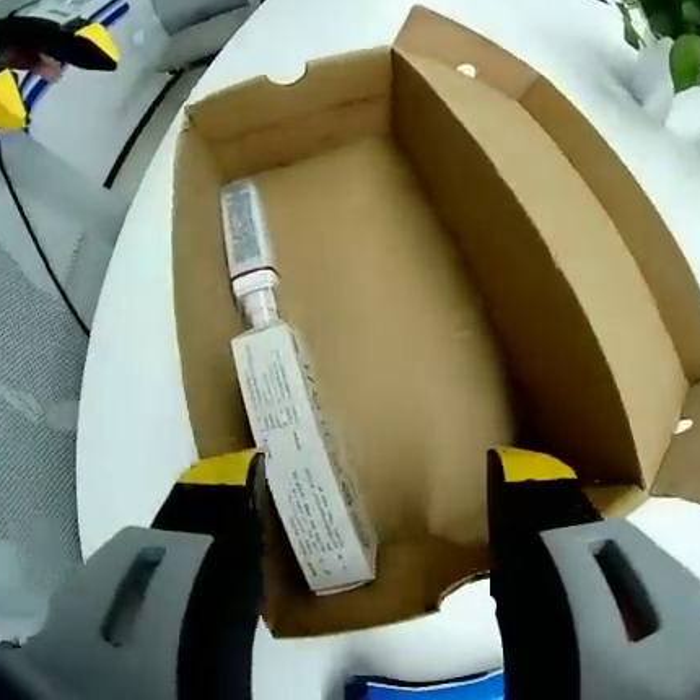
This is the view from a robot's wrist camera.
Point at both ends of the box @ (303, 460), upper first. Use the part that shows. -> (262, 327) and (355, 587)
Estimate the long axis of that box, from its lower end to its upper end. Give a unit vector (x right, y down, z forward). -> x=-0.32, y=-0.91, z=0.24
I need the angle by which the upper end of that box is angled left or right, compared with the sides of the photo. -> Left by 20°
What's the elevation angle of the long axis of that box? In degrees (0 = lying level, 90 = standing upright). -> 2°
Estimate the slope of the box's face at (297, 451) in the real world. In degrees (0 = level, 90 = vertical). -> 4°
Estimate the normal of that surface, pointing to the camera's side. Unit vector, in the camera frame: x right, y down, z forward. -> x=-0.06, y=-0.27, z=-0.96
